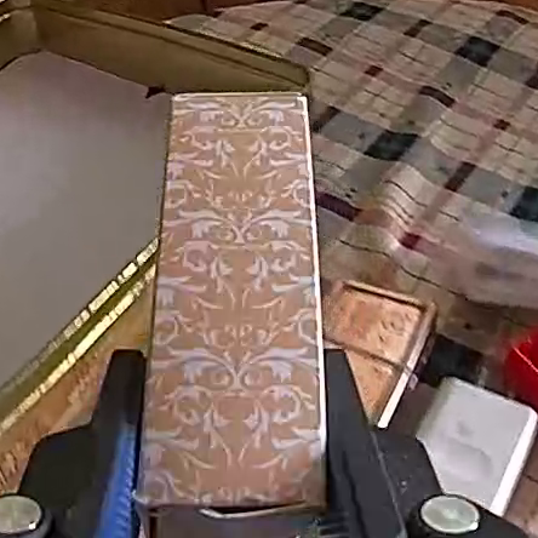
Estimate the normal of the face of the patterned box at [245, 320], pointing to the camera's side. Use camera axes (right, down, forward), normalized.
x=0.00, y=-0.54, z=-0.84
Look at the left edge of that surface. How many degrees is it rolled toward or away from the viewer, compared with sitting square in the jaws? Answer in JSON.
{"direction": "away", "degrees": 3}
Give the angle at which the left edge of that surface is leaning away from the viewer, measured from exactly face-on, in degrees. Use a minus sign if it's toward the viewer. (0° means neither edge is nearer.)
2
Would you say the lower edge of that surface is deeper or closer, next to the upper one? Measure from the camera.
Closer
